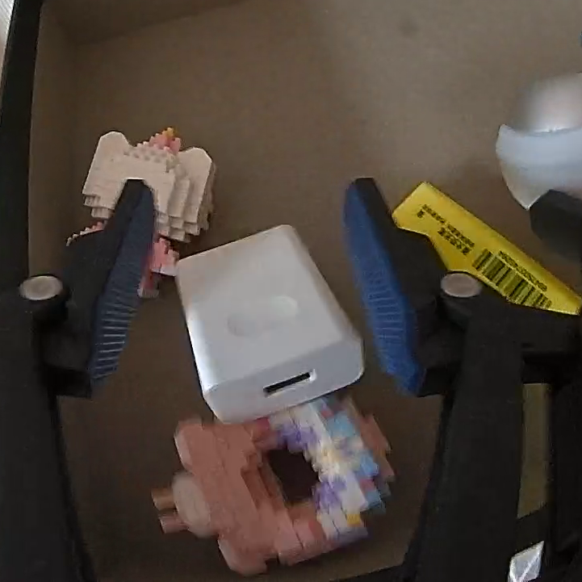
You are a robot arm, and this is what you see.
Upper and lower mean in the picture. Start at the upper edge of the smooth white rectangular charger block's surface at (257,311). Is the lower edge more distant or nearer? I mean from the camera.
Nearer.
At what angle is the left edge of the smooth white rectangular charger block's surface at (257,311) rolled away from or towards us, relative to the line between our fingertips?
Away from us by 15°.
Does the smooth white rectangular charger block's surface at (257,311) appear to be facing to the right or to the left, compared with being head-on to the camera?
To the left.
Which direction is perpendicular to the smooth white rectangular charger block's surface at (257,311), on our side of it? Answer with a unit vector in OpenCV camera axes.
[-0.19, -0.65, -0.74]
